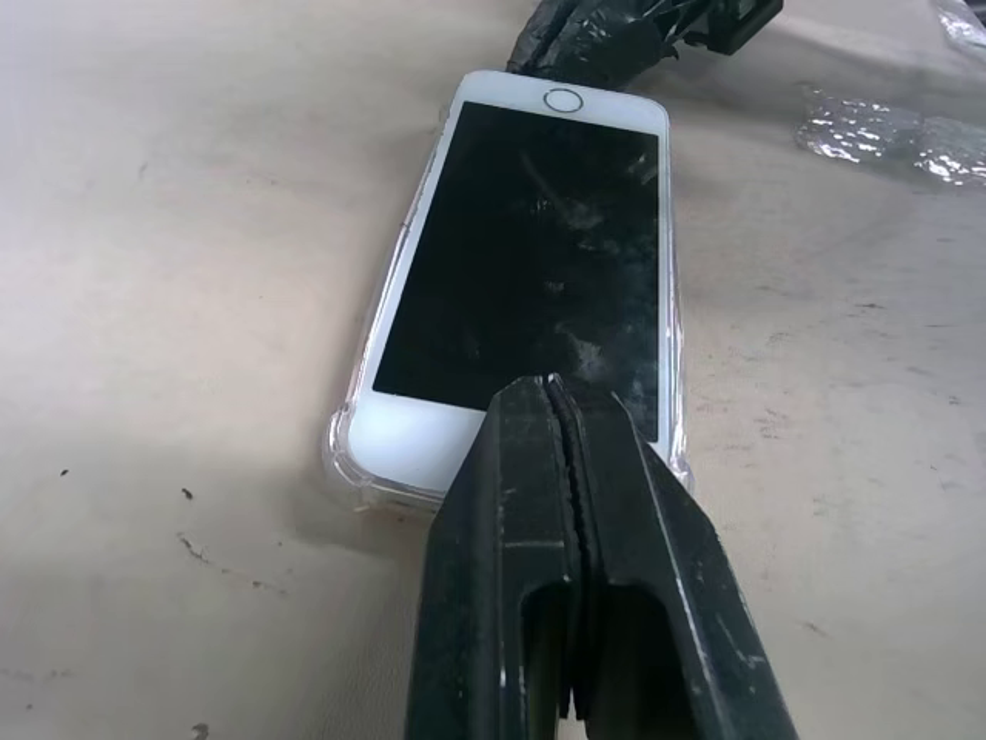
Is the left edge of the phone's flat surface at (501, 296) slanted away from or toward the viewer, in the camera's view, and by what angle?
Toward by 11 degrees.
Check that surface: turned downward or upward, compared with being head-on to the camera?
Up.
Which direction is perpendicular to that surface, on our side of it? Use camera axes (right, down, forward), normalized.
(0.13, -0.57, -0.81)
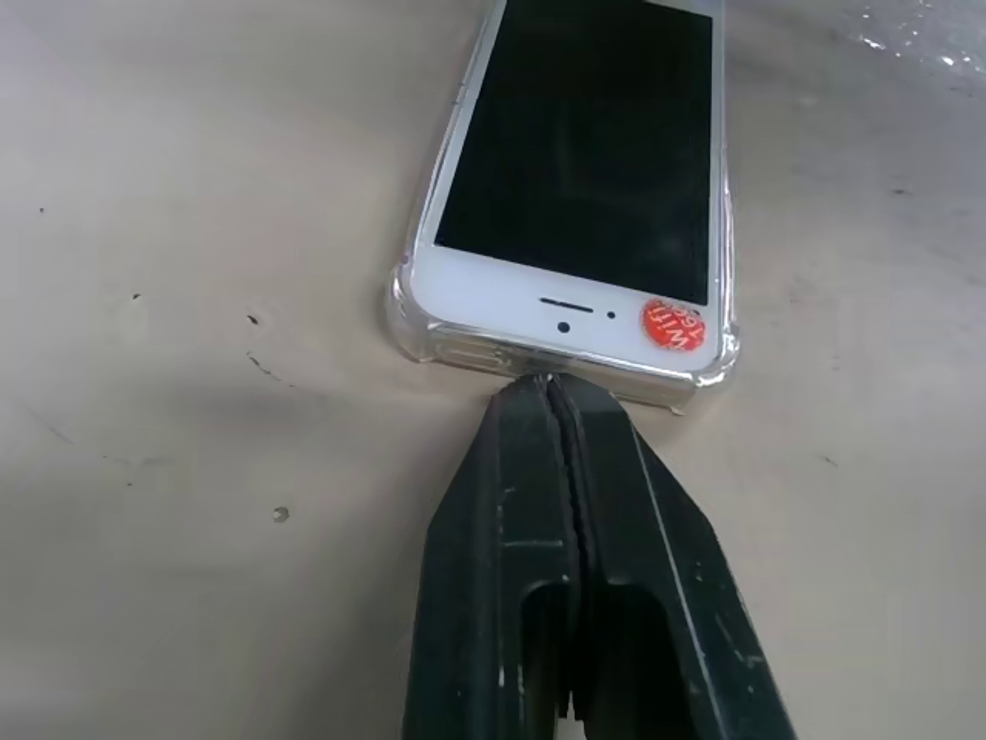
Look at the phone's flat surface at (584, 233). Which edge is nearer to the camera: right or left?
Left.
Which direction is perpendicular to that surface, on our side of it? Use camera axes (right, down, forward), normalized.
(0.12, -0.45, -0.88)
